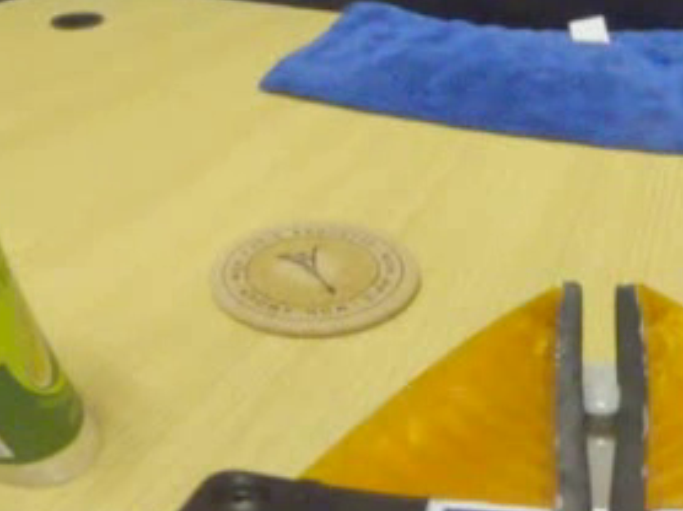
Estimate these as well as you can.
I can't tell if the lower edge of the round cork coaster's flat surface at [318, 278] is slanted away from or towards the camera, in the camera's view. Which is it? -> Towards.
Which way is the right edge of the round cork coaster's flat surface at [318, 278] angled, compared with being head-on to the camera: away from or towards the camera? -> Towards.
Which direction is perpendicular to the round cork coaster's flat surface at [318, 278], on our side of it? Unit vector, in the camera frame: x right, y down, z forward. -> [-0.09, -0.82, -0.56]
